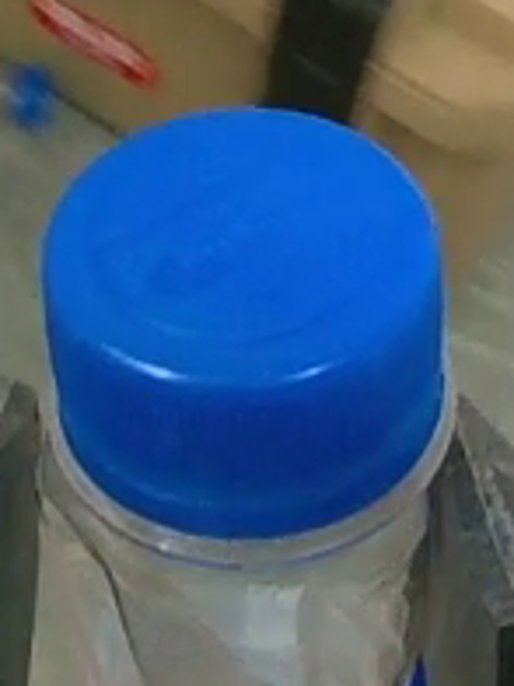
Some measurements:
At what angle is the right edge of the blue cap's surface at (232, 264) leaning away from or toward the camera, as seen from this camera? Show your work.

Normal (right, down, forward): (0.00, -0.62, -0.78)
Result: toward by 1 degree

